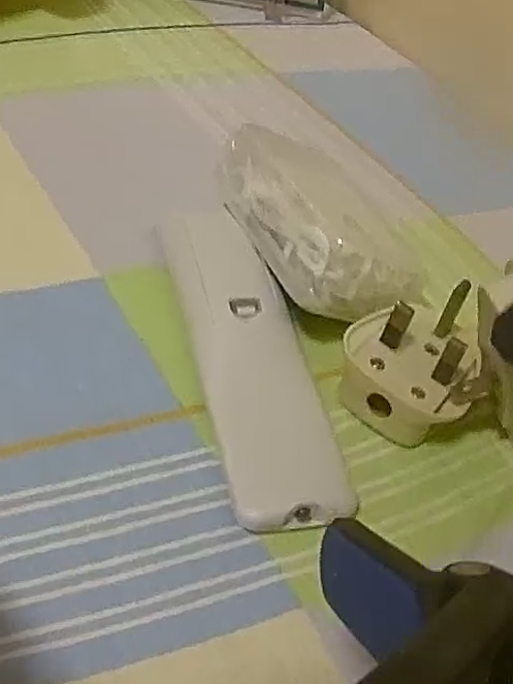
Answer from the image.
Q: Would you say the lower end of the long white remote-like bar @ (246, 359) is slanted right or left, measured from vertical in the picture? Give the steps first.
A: Ends: lower (302, 532); upper (185, 186)
Result: Right.
